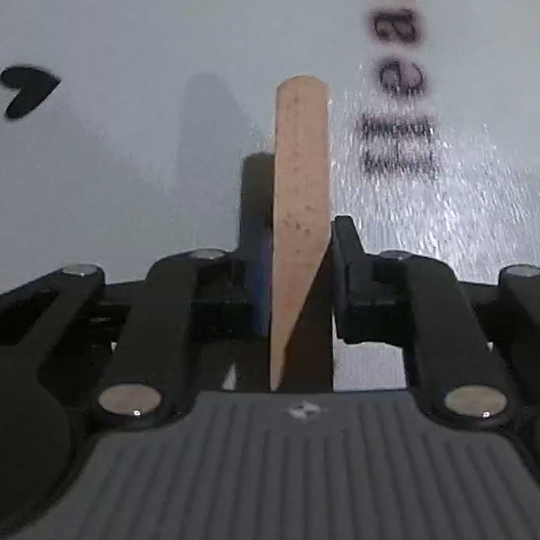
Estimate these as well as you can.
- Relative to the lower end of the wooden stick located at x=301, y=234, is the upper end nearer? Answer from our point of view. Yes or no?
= No.
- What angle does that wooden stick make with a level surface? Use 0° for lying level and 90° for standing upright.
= 6 degrees.
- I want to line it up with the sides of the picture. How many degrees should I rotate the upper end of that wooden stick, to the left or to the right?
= Turn it 1 degree right.
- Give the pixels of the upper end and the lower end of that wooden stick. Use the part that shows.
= x=298, y=76 and x=304, y=390
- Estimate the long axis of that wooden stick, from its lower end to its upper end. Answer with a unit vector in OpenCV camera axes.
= [0.00, -0.97, 0.23]
